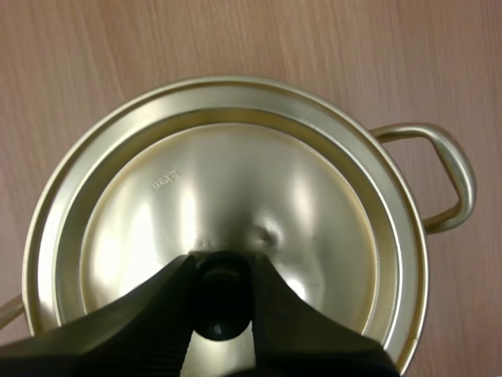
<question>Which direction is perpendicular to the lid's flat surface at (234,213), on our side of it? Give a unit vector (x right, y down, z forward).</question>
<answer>x=0.01, y=0.01, z=-1.00</answer>
